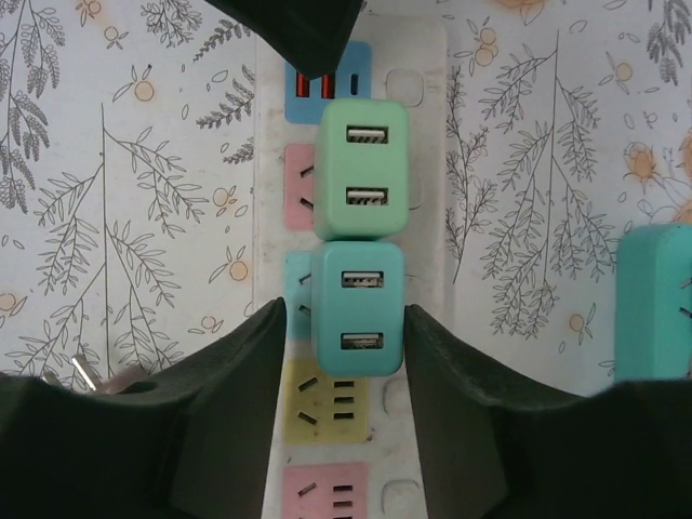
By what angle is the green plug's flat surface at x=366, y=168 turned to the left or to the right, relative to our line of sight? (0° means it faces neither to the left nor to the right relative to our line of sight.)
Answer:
Right by 9°
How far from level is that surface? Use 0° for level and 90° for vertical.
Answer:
1°
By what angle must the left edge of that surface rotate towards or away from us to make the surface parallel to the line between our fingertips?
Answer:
Turn it away from us by 7°
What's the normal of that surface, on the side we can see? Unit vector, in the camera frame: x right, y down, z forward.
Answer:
x=0.11, y=0.01, z=-0.99
